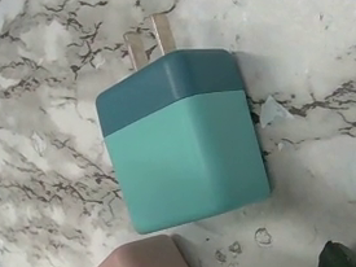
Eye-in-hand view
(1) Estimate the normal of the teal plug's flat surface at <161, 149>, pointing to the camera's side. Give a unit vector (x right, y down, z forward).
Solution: [-0.65, 0.15, -0.75]
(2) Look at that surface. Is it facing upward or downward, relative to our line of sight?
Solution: down
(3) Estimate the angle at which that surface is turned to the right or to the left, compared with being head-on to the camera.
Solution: left by 43 degrees
